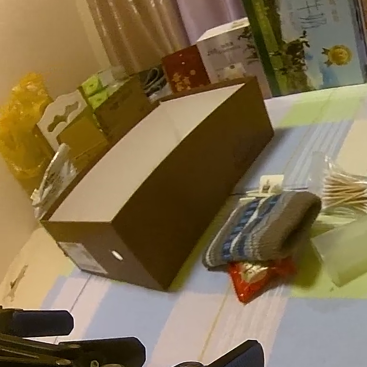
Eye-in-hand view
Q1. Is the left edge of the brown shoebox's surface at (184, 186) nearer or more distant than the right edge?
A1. nearer

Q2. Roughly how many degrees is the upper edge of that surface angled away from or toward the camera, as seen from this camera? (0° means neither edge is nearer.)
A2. 0°

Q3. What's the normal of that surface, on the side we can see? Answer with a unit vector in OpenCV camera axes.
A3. x=0.69, y=-0.01, z=-0.72

